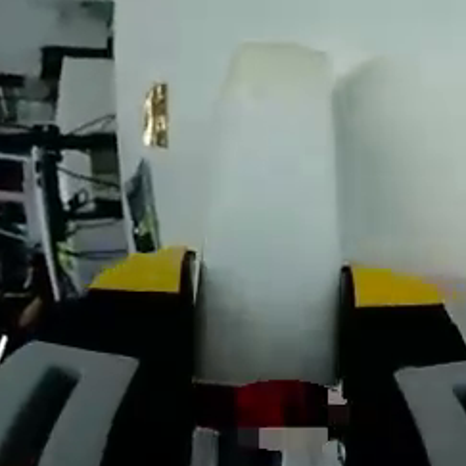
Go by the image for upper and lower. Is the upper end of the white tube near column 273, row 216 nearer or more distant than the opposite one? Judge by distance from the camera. More distant.
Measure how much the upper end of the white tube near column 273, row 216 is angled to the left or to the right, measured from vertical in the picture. To the right by 2°.
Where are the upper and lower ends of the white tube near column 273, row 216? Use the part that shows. column 279, row 44 and column 265, row 385
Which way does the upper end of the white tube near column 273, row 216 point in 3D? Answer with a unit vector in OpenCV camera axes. (0.08, -0.95, 0.30)
